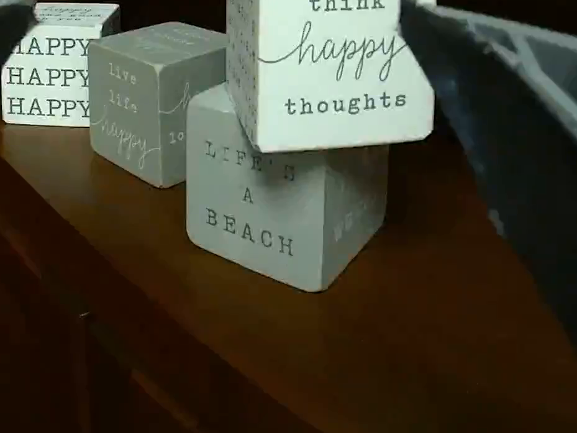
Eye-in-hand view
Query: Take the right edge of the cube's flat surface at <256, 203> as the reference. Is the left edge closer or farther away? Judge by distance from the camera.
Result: farther away
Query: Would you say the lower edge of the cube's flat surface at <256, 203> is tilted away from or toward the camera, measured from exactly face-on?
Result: away from the camera
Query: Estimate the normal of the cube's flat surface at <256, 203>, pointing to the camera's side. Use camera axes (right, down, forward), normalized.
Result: (-0.53, 0.41, -0.74)
